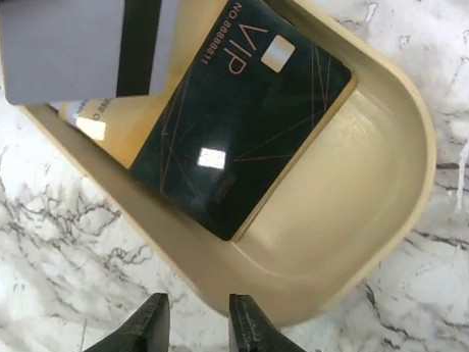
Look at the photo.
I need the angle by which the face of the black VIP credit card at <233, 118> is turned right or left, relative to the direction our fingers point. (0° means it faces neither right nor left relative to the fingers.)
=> Left by 12°
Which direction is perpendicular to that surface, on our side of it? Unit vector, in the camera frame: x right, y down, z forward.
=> x=-0.14, y=0.20, z=-0.97
